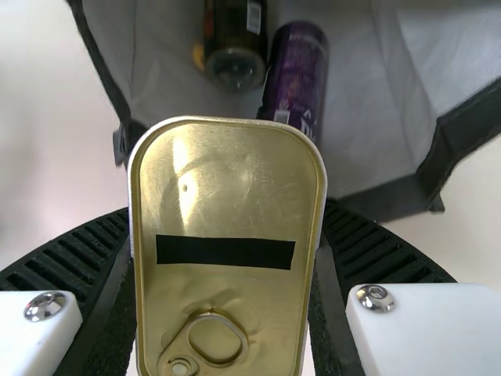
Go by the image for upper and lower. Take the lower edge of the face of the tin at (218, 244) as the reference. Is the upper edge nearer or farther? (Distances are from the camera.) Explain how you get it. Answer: Normal (right, down, forward): x=0.04, y=0.15, z=-0.99
Result: nearer
